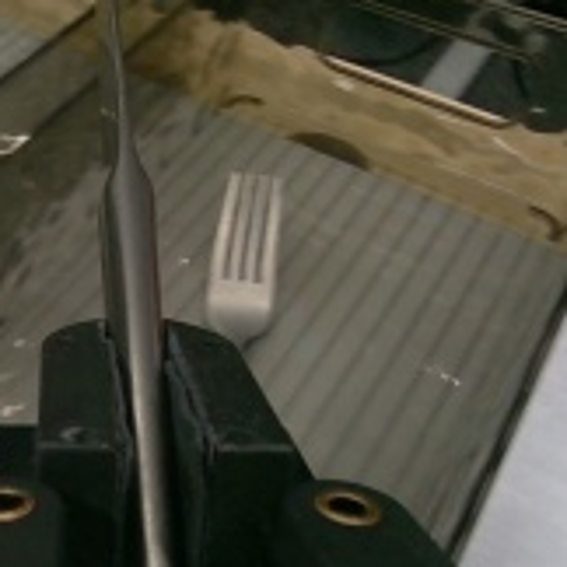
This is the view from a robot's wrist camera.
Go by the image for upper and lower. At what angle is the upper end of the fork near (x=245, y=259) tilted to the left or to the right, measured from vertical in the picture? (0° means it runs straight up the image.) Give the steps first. Ends: upper (x=255, y=173); lower (x=236, y=344)
Result: To the right by 6°.
